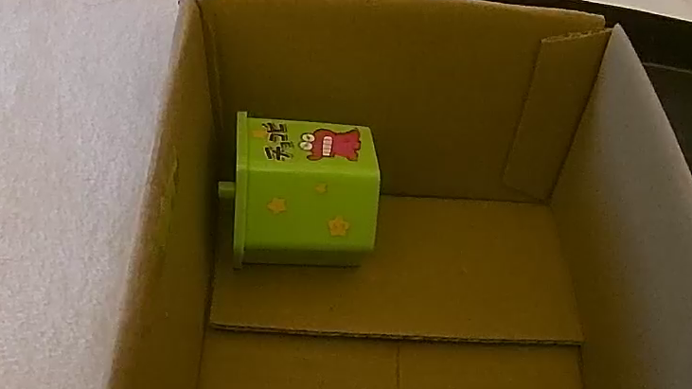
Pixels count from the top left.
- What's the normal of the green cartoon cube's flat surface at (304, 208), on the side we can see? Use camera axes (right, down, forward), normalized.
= (0.18, 0.30, -0.94)
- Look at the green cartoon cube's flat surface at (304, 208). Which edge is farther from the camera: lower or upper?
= the lower edge
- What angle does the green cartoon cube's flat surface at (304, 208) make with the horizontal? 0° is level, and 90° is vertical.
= 57 degrees
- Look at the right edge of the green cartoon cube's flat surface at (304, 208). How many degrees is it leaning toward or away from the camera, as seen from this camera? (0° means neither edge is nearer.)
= away from the camera by 8 degrees
